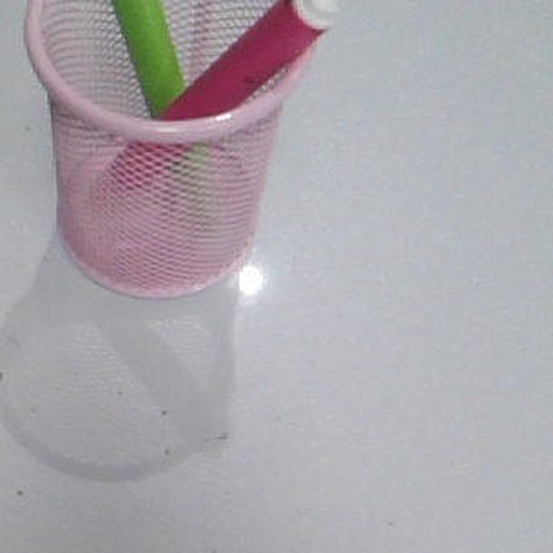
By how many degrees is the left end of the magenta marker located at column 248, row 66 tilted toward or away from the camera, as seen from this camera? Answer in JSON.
{"direction": "away", "degrees": 29}
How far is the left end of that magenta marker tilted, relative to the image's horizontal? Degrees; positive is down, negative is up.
34
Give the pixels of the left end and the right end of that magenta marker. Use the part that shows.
column 165, row 122 and column 338, row 5
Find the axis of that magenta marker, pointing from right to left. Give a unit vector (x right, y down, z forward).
[-0.77, 0.33, 0.54]
